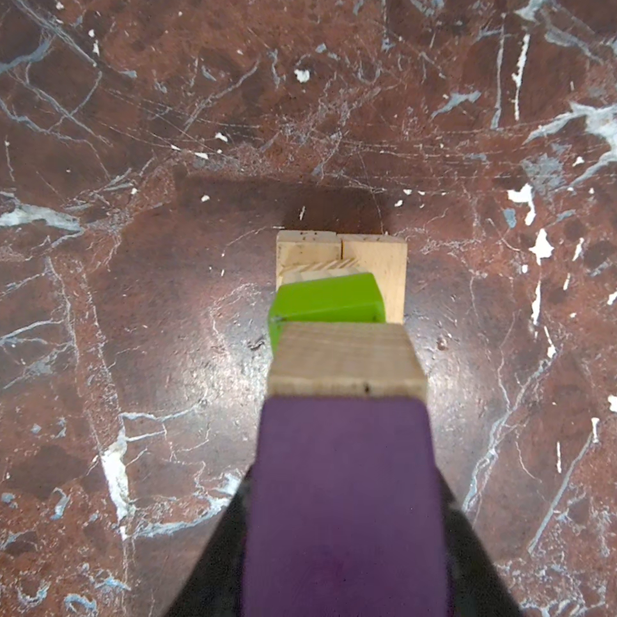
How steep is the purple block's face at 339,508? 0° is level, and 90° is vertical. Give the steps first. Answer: Normal (right, down, forward): [-0.06, -0.47, -0.88]
Up: [-0.05, 0.31, -0.95]
Result: 46 degrees
